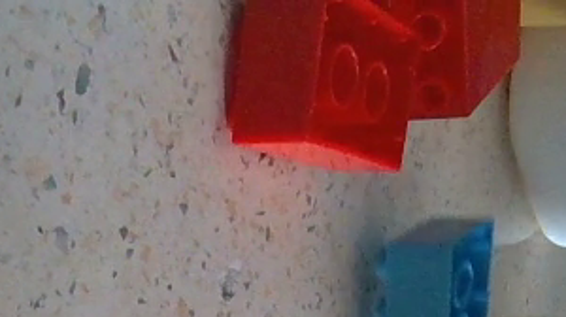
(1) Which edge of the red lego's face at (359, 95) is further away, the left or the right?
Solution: the right edge
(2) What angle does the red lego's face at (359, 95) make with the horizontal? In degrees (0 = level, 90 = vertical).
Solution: 2 degrees
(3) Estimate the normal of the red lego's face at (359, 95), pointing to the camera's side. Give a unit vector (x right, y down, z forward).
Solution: (0.85, -0.02, -0.53)
